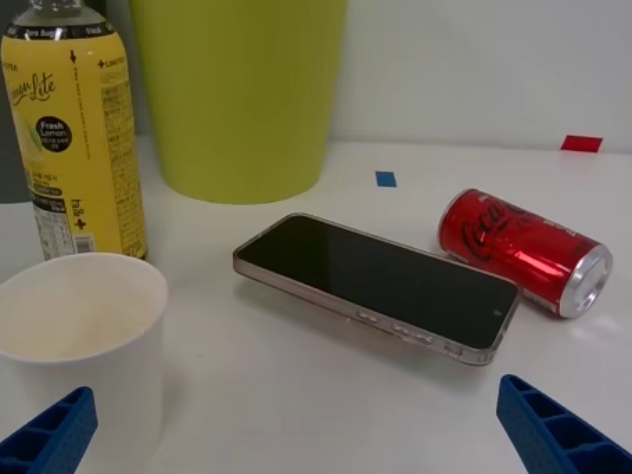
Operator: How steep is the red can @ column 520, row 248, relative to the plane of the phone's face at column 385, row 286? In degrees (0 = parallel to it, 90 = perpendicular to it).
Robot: 5°.
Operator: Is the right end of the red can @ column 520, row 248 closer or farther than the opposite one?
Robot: Closer.
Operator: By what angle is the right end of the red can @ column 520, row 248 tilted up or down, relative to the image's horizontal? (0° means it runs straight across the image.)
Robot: Down by 31°.
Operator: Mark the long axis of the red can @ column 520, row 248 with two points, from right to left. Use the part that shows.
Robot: column 598, row 295 and column 449, row 205
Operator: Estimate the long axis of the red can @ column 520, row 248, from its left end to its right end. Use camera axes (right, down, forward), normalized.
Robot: (0.59, 0.49, -0.64)
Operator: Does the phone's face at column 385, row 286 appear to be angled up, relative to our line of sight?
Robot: Yep.
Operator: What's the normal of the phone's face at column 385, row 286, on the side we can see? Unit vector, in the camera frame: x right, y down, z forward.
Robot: (0.06, -0.88, -0.48)
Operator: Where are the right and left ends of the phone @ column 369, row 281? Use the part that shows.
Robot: column 506, row 335 and column 242, row 230
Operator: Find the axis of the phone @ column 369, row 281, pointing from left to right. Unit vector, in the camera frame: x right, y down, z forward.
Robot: (0.83, 0.31, -0.47)
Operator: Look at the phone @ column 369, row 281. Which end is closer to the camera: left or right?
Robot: Right.
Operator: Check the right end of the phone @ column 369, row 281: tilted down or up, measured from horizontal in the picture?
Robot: Down.
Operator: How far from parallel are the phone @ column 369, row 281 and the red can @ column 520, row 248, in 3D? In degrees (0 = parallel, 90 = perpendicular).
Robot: 20°.
